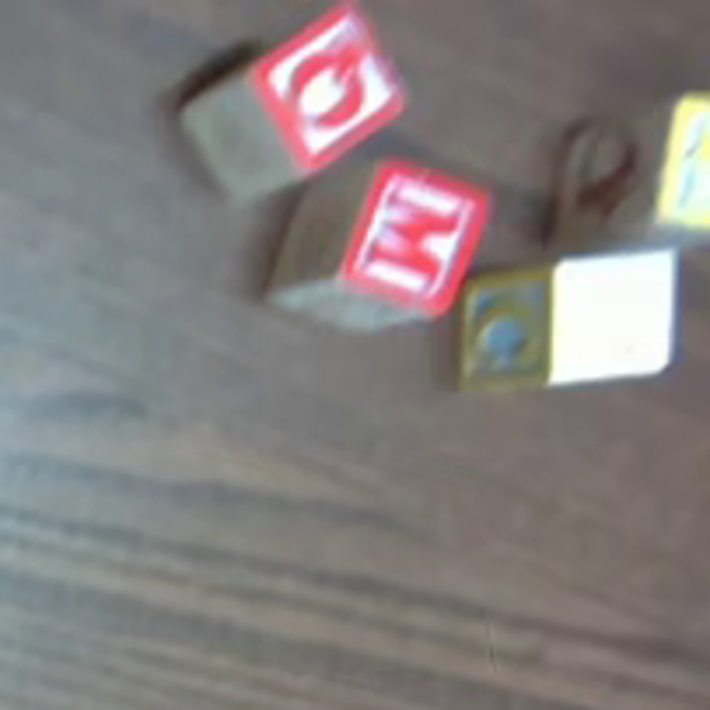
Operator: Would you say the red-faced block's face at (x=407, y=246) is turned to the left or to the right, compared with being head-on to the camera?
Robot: Right
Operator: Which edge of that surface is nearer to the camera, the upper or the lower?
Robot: Lower
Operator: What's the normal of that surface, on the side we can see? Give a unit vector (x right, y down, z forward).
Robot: [0.59, -0.08, -0.81]
